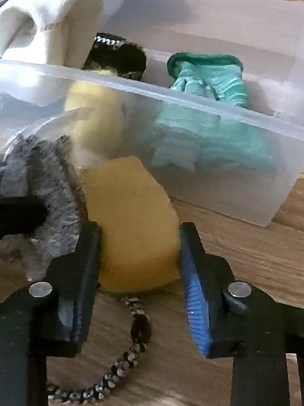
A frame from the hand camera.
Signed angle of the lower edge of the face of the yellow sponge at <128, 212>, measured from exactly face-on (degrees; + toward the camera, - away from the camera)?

36

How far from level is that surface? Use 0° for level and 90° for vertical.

6°

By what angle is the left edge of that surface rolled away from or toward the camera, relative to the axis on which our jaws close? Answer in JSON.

{"direction": "away", "degrees": 1}

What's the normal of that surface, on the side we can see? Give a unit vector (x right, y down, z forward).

(0.02, -0.61, -0.79)

